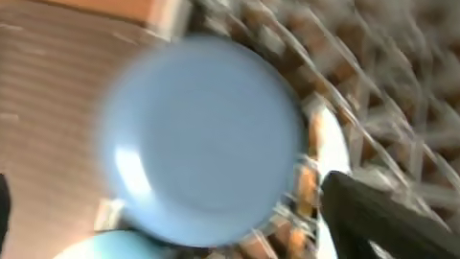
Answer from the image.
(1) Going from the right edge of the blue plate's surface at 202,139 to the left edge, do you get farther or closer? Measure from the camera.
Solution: Closer
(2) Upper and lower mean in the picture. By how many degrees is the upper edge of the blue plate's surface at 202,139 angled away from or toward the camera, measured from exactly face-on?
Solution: 5° toward
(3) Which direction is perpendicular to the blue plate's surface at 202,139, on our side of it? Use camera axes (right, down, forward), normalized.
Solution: [0.37, 0.05, -0.93]
